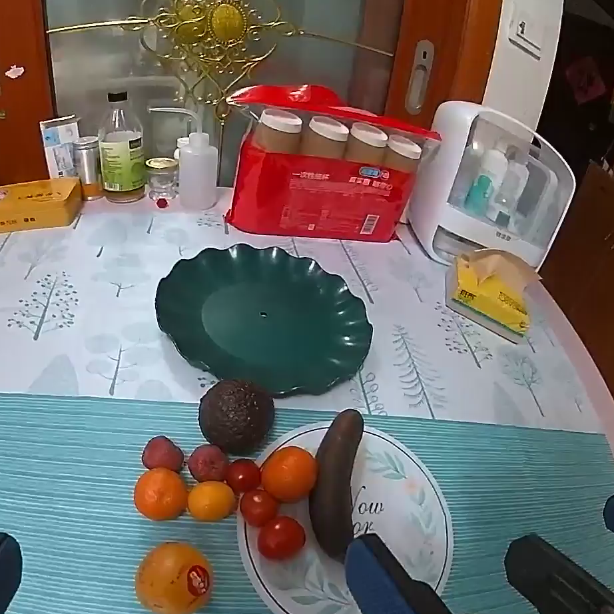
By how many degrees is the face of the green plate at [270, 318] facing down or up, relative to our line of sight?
48 deg up
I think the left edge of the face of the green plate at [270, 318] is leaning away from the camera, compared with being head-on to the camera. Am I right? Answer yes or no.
no
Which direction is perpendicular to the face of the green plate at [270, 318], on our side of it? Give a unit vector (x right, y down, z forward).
(0.22, -0.75, -0.62)
